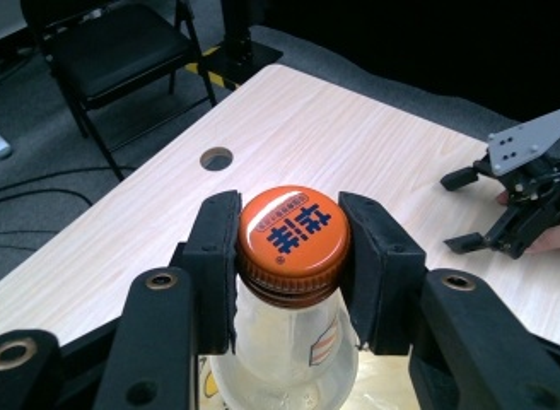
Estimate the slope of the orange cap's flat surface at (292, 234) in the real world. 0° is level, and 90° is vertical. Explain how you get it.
Normal (right, down, forward): [0.03, -0.65, -0.76]
Up: [-0.03, -0.59, -0.81]
Result: 6 degrees
